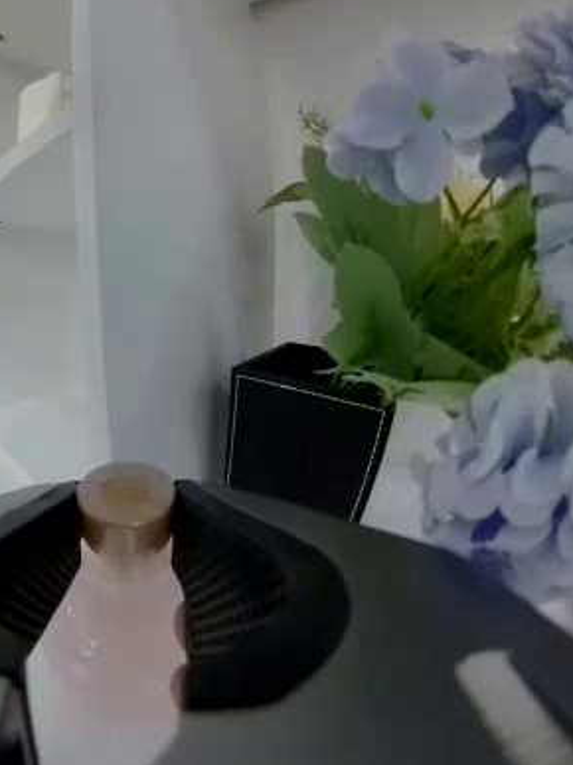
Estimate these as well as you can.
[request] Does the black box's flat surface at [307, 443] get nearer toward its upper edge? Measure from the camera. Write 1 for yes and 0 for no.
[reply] 1
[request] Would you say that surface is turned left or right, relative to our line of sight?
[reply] Left
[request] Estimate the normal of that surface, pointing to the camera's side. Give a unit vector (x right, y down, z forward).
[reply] (-0.36, 0.28, -0.89)
